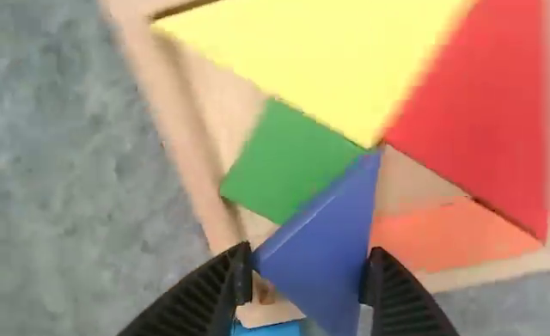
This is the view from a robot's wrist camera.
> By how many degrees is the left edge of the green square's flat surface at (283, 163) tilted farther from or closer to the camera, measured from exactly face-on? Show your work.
Normal (right, down, forward): (0.04, 0.37, -0.93)
Result: Closer by 4 deg.
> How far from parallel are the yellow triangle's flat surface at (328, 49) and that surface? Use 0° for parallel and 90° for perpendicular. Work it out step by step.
Normal (right, down, forward): (0.04, 0.36, -0.93)
Other normal: (0.04, 0.37, -0.93)
Result: 1 deg.
